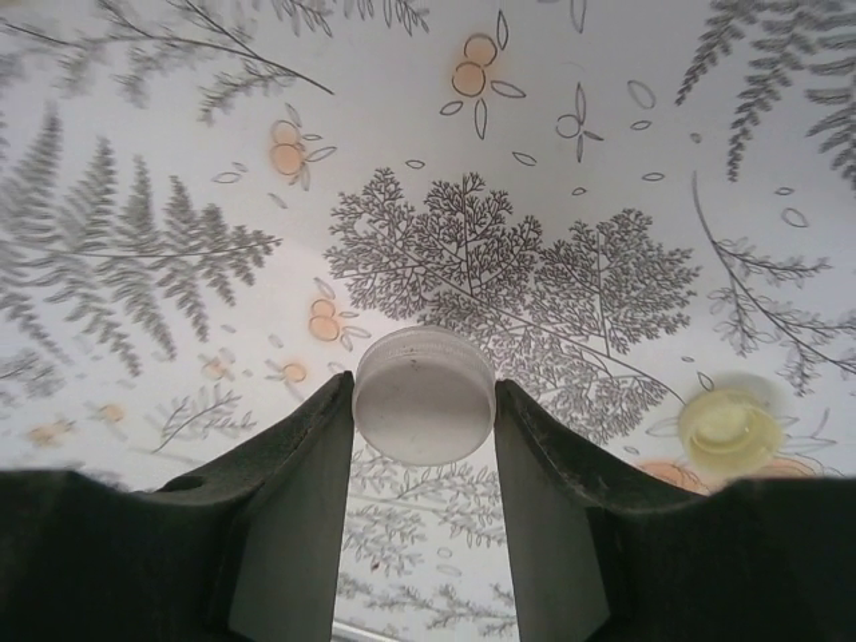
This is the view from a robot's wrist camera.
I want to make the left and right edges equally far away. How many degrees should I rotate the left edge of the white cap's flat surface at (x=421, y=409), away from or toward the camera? Turn it 1 degree toward the camera.
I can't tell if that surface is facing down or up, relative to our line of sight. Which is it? Down.
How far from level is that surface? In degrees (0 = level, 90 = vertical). 8 degrees.
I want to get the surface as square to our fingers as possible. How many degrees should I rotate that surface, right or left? 0 degrees.
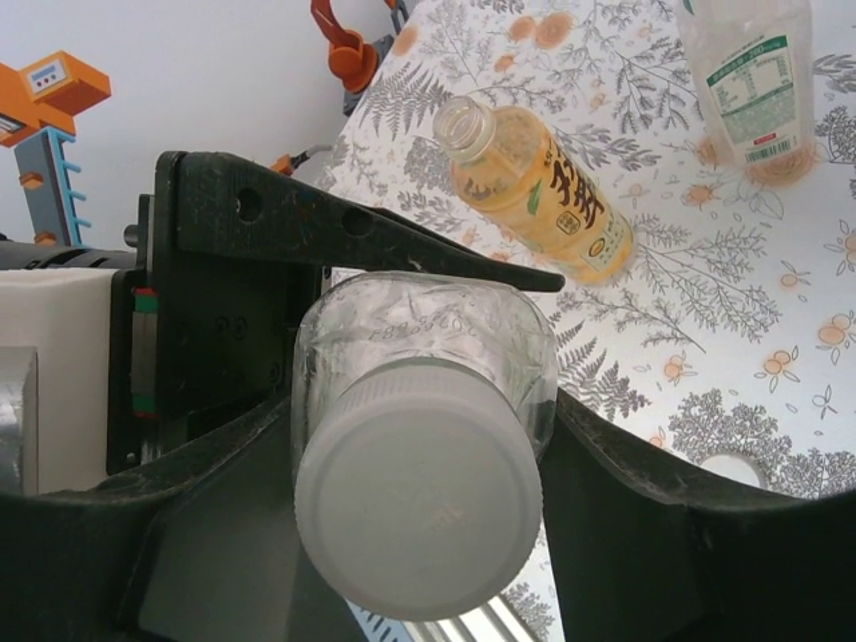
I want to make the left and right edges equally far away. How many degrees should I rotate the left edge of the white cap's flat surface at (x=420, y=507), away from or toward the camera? 0 degrees.
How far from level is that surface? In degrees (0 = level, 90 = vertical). 44 degrees.
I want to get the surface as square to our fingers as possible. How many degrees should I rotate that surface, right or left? Turn it 2 degrees left.
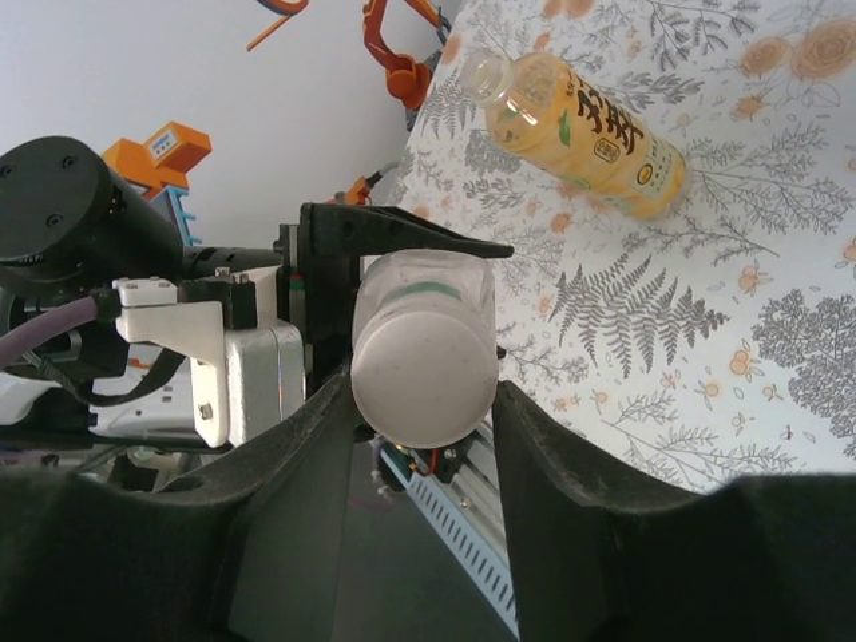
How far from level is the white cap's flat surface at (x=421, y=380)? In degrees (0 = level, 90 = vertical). 58 degrees.
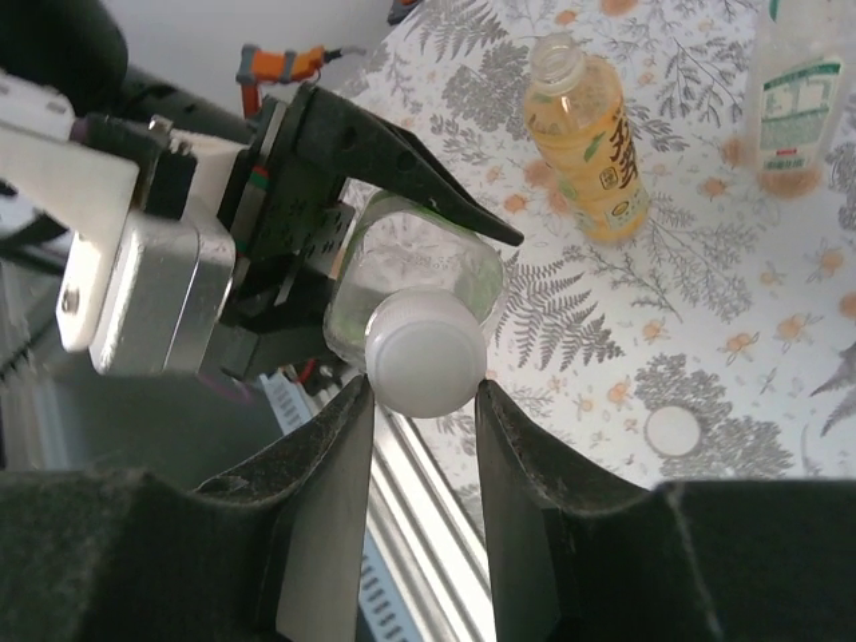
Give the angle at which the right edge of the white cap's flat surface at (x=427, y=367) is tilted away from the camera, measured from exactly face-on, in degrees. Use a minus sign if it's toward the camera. 5
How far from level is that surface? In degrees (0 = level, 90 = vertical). 47 degrees.
